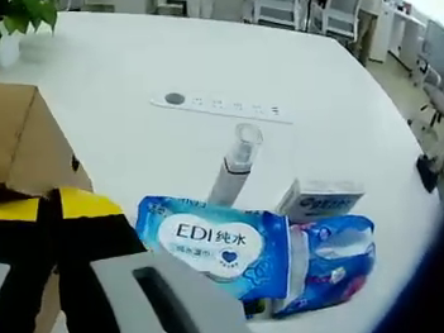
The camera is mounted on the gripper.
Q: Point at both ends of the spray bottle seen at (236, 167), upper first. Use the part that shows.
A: (254, 126) and (216, 206)
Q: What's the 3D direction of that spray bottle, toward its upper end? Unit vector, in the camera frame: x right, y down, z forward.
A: (0.33, -0.75, -0.57)
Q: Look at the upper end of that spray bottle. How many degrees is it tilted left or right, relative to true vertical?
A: 2° right
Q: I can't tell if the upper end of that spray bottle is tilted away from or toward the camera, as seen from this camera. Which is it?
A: toward
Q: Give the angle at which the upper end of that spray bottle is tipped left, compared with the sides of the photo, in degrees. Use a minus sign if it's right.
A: -26
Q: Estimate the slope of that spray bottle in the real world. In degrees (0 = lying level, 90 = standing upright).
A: 81°
